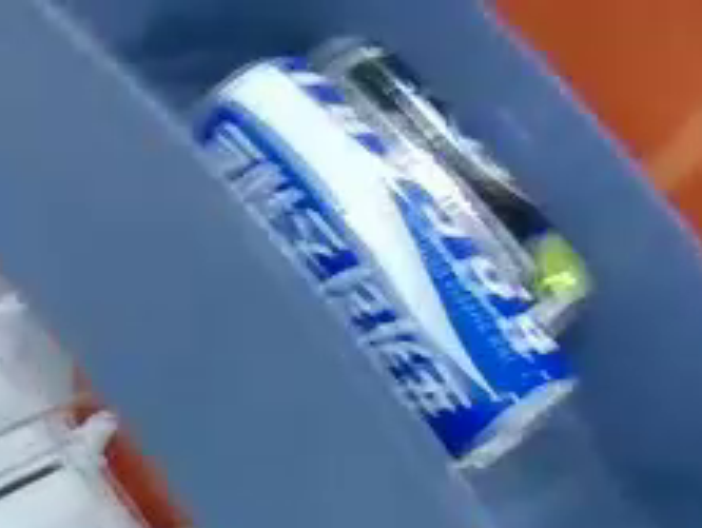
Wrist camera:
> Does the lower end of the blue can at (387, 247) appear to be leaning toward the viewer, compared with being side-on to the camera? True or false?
true
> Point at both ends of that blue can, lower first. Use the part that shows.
(530, 430) and (227, 79)
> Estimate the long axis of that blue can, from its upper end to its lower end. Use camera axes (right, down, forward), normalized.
x=0.63, y=0.73, z=-0.26
